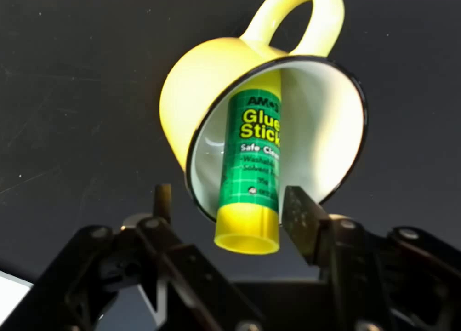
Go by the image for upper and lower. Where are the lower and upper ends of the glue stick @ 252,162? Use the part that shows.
247,254 and 256,70
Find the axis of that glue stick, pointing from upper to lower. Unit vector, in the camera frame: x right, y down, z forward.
(-0.07, 0.91, -0.41)
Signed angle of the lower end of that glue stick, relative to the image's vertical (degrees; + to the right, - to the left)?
-3
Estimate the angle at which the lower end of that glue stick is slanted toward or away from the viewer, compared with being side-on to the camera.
Toward by 27°.
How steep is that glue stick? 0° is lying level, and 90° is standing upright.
47°.
